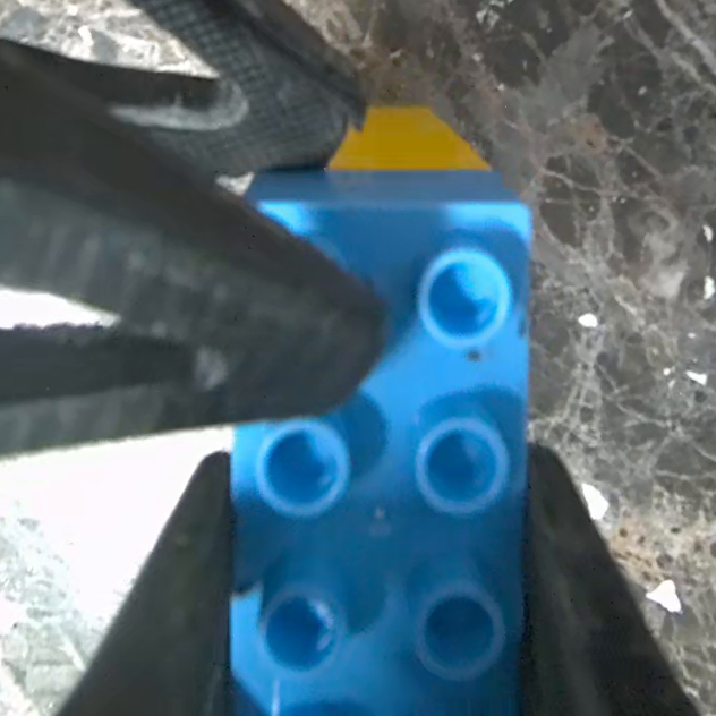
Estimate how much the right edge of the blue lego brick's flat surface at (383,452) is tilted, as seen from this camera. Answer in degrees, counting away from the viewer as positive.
3

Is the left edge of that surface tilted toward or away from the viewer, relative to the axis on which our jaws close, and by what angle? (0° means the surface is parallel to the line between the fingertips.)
1 degree toward the viewer.

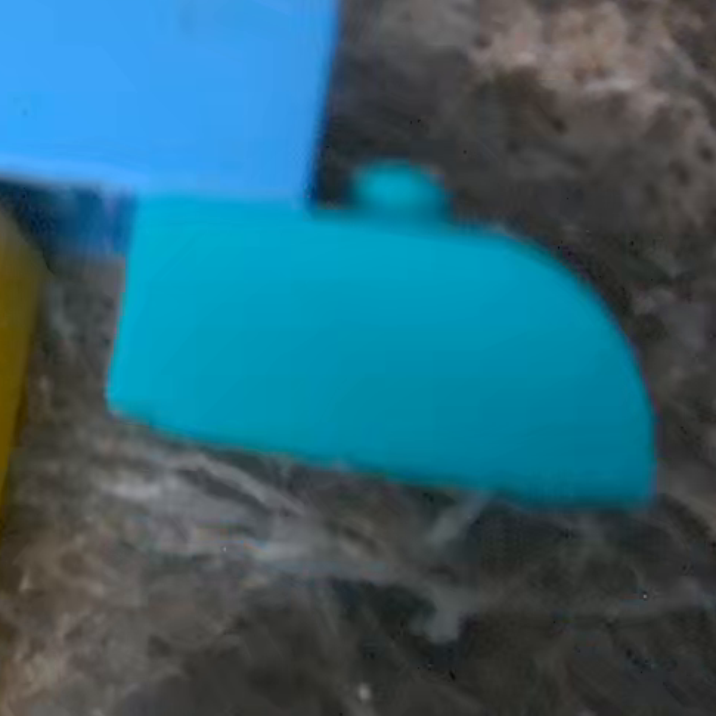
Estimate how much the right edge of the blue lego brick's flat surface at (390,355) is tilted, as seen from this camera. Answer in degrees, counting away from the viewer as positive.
6

